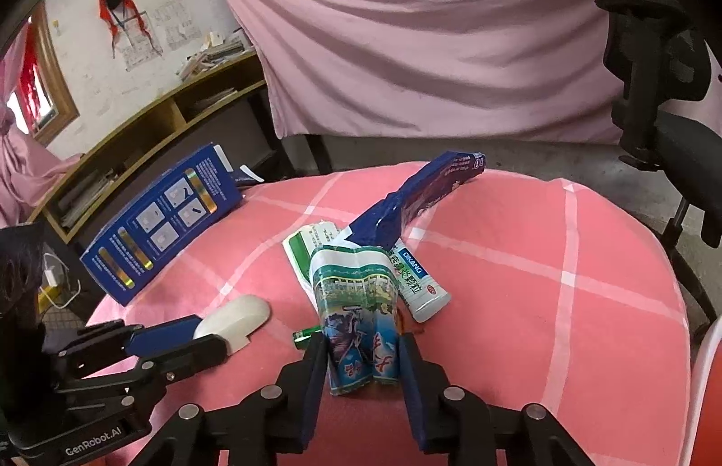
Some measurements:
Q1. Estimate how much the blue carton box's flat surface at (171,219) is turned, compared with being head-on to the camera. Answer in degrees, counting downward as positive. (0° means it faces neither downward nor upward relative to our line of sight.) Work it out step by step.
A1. Normal (right, down, forward): x=0.69, y=0.23, z=-0.69
Result: 9

